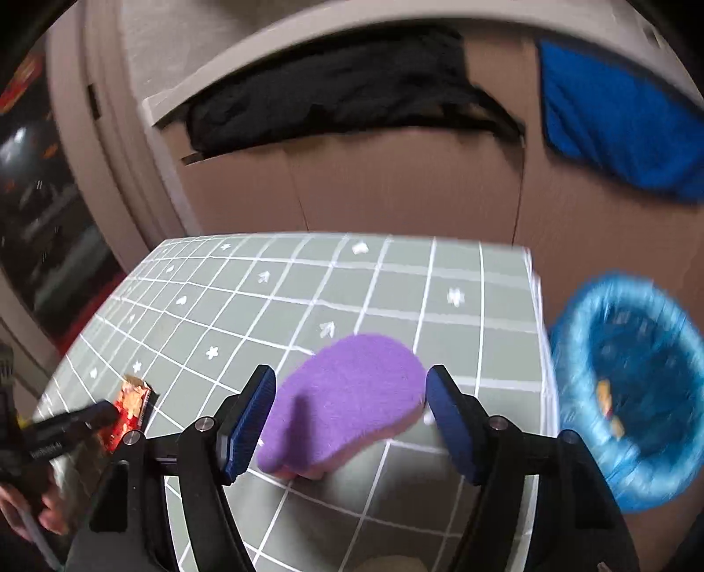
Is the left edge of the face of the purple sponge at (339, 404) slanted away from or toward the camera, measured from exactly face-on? Away.
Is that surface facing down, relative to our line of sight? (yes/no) No.
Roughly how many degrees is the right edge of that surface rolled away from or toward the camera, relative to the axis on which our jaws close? Toward by 8°.
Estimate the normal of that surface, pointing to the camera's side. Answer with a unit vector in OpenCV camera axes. (-0.13, -0.72, -0.68)
